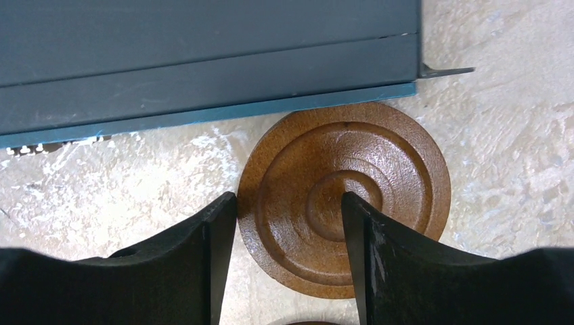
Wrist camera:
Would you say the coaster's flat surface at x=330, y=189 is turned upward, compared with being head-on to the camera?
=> nope
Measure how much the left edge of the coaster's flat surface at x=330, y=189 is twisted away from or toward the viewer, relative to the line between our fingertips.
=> 0°
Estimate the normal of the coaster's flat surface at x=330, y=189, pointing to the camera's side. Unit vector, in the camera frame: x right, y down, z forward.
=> (-0.01, 0.25, -0.97)
